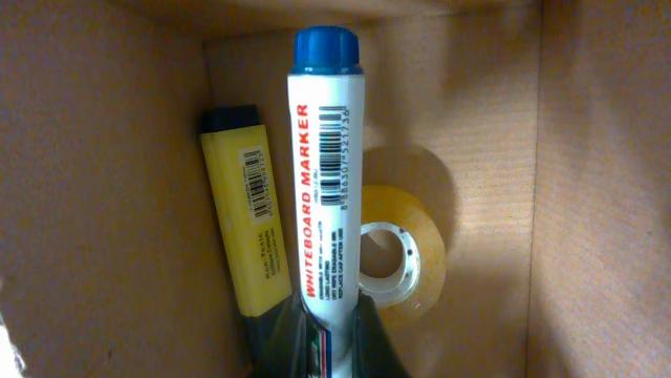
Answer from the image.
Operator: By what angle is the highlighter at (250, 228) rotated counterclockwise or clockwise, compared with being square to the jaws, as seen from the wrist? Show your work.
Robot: Ends: upper (231, 106); lower (271, 356)
Axis, lower to upper (right, down, forward): (-0.10, -0.97, -0.20)
Fingers: (0.00, -0.42, 0.91)
Result: CCW by 6 degrees
